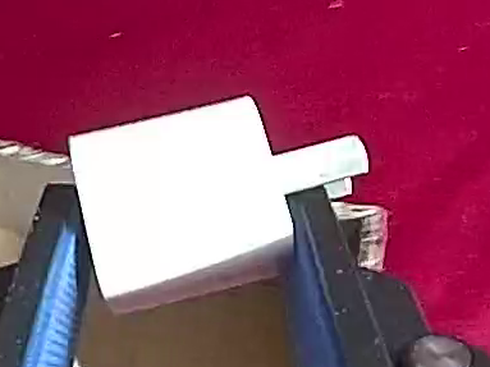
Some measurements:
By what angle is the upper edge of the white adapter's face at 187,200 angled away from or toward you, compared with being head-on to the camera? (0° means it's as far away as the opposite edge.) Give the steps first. Normal (right, down, forward): [0.06, -0.25, -0.97]
Result: Away by 13 degrees
